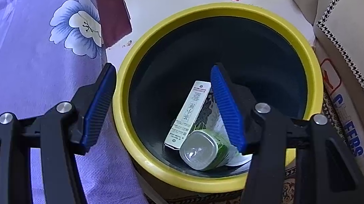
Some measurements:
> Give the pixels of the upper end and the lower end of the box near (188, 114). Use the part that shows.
(203, 80) and (171, 148)
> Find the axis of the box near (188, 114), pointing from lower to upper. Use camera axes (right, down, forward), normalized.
[0.40, -0.86, 0.31]
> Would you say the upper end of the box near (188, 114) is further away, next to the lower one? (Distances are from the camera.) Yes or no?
yes
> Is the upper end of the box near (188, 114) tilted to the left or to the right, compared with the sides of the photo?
to the right
